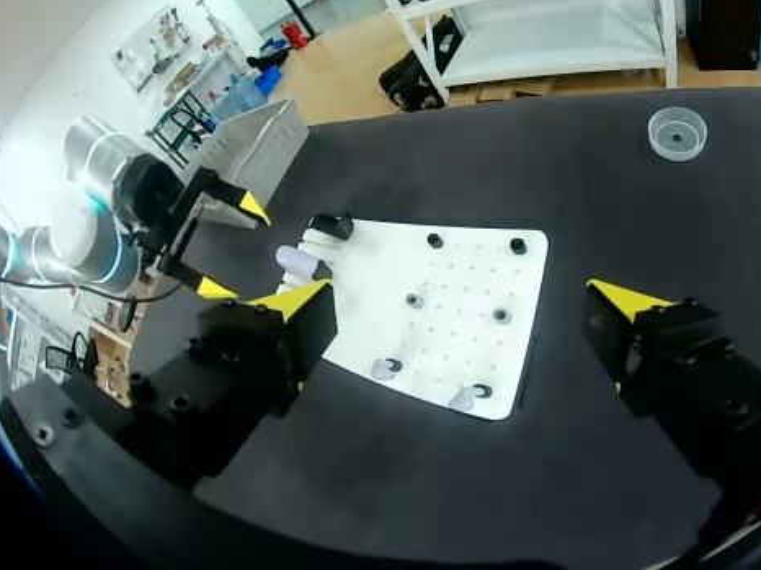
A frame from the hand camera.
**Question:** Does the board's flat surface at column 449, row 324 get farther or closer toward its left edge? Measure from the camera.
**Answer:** farther

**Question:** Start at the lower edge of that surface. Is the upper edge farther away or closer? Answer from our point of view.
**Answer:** farther away

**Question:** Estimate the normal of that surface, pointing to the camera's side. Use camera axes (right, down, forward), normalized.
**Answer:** [-0.55, -0.37, -0.75]

